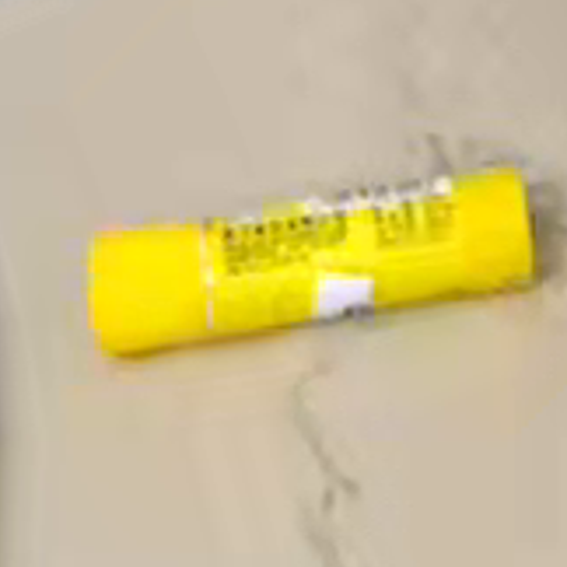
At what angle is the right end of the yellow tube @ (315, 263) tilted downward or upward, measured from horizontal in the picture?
Upward by 10°
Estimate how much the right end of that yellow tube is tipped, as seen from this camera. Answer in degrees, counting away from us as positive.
1
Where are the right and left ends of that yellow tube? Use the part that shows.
(534, 223) and (89, 305)
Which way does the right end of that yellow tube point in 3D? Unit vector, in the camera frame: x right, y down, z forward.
[0.99, -0.15, 0.00]
